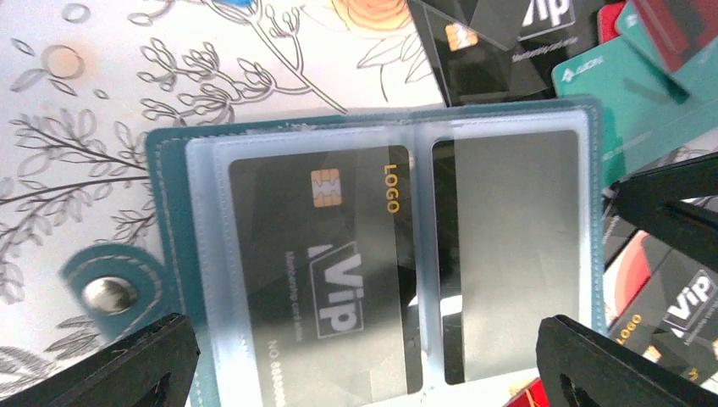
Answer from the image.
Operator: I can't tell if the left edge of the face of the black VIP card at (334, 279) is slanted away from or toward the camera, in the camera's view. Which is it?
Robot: toward
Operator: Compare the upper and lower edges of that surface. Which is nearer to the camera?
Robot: upper
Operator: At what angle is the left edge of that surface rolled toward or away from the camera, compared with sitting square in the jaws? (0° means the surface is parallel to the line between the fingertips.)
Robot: 14° toward
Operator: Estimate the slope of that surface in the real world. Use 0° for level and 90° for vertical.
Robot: 2°
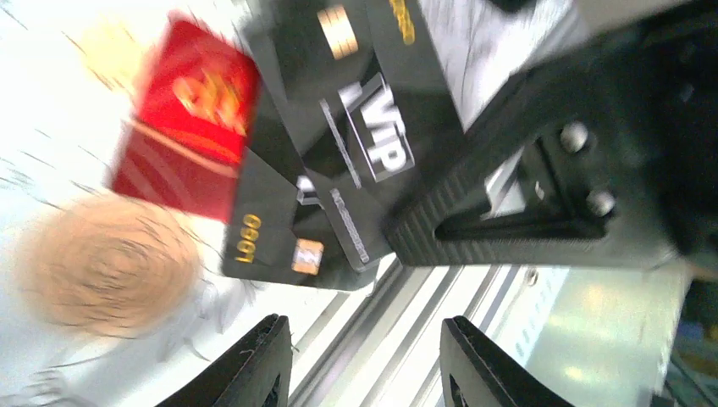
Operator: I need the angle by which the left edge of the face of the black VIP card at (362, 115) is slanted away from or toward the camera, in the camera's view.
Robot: 3° toward
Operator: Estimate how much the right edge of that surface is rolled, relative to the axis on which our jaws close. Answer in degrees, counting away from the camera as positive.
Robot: 3
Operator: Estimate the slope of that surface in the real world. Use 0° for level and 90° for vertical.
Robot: 39°
